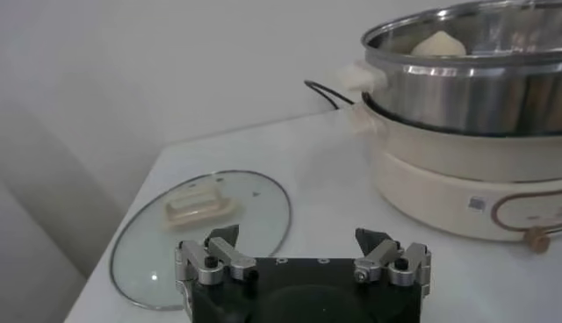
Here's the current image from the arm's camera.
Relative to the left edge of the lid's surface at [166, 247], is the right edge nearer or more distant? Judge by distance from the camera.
nearer

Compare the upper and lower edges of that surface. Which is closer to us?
the lower edge

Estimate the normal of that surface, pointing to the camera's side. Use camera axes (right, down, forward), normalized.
[-0.19, -0.83, -0.53]

